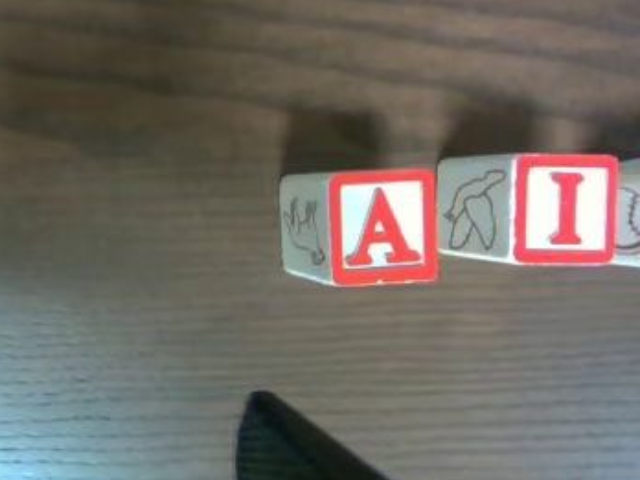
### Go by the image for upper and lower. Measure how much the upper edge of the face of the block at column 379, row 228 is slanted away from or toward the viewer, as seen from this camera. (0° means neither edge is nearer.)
3° toward

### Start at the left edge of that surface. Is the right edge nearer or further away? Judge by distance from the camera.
Further away

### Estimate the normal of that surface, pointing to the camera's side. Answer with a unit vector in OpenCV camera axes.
x=0.44, y=0.07, z=-0.89

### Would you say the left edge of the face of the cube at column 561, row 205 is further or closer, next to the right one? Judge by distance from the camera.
Closer

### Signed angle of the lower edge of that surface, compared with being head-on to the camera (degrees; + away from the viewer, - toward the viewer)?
1

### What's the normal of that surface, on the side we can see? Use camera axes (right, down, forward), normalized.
x=0.46, y=0.07, z=-0.88

